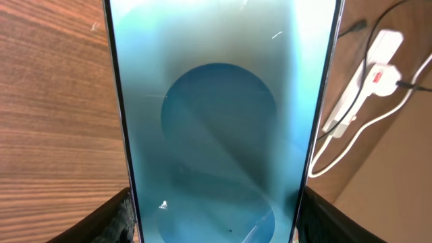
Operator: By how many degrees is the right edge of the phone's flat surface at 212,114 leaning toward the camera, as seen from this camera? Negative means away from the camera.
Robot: 2
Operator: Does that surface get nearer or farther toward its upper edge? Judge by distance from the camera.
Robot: Nearer
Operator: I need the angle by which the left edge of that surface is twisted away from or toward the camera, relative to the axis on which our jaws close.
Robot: 1° away from the camera
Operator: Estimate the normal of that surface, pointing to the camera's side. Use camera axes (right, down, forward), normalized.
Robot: x=-0.02, y=0.35, z=-0.94
